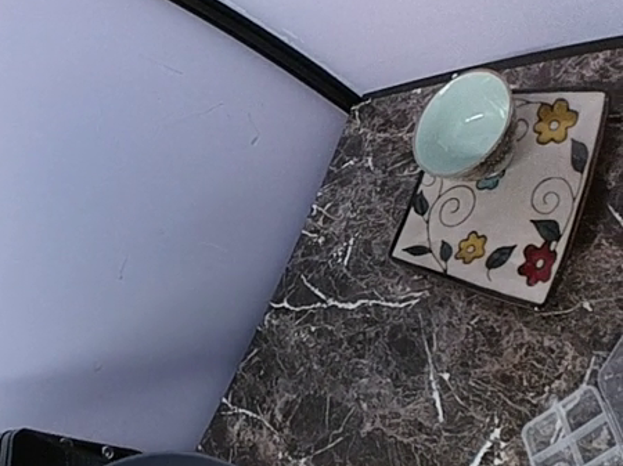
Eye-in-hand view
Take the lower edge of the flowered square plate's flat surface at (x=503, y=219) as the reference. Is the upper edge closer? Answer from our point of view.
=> no
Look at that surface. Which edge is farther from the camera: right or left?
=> the left edge
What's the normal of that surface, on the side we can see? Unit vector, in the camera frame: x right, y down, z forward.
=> [-0.74, -0.45, -0.51]
